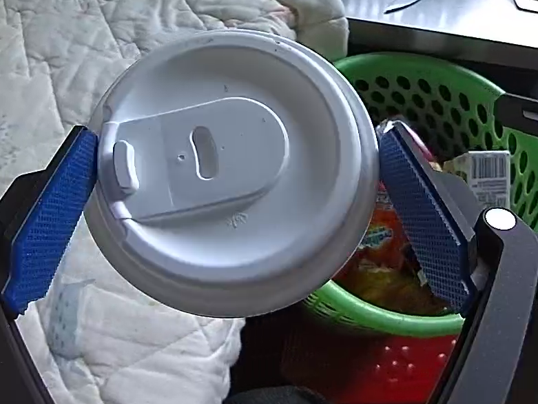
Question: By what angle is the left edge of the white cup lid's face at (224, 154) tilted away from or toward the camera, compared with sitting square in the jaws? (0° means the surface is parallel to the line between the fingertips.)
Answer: away by 3 degrees

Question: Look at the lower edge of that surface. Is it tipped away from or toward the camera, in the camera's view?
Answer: toward

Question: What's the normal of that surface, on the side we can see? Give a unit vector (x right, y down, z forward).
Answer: x=0.02, y=-0.17, z=-0.98

